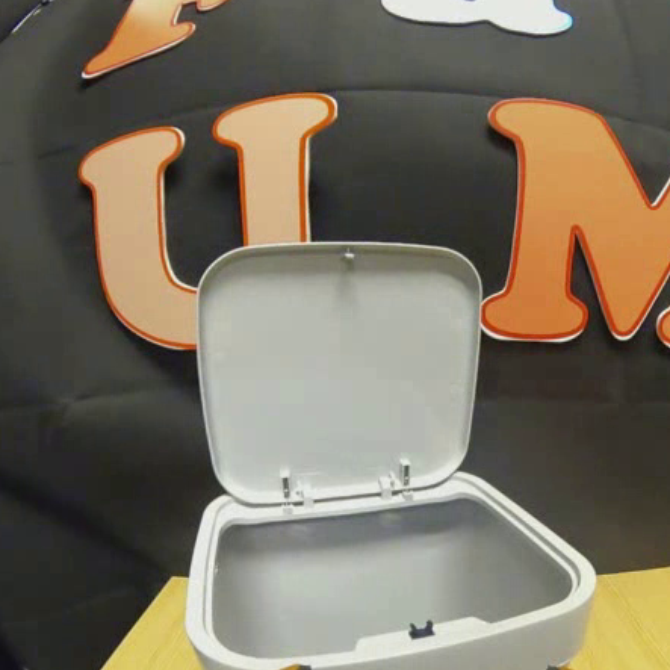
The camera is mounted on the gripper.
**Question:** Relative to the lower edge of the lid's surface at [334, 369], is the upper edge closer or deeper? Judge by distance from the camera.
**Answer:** closer

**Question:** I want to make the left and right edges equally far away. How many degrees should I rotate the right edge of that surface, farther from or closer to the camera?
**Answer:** turn it closer to the camera by 11 degrees

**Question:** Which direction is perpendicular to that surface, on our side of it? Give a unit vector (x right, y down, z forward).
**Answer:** [0.19, 0.11, -0.98]

